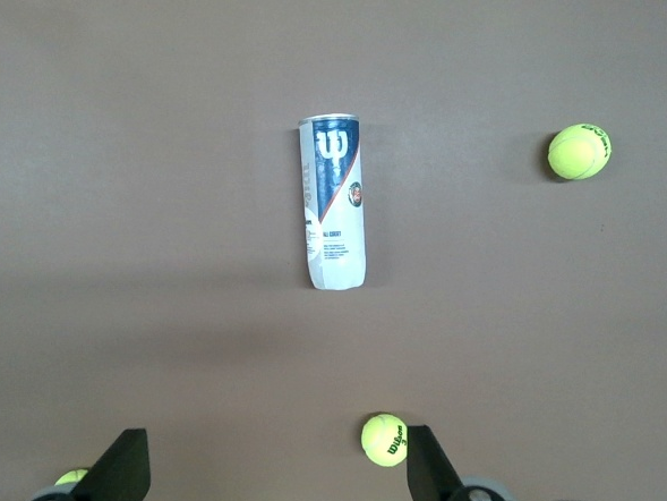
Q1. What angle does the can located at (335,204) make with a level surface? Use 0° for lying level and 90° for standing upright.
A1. 0 deg

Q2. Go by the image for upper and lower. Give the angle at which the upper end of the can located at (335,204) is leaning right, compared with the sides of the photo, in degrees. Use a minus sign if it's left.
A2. -3

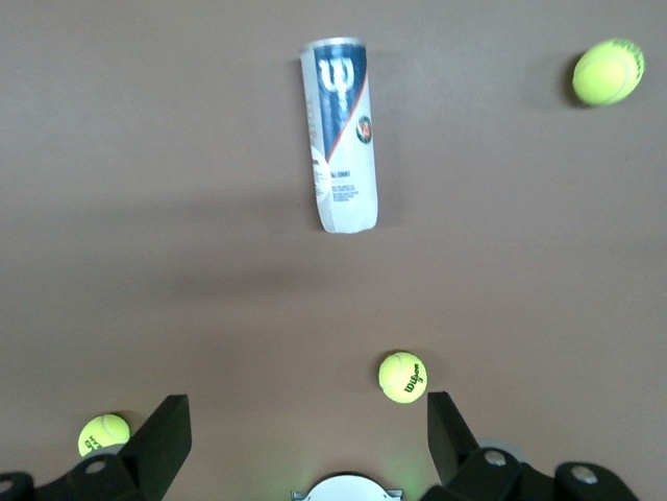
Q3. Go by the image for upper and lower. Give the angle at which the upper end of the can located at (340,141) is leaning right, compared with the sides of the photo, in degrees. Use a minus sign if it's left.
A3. -6

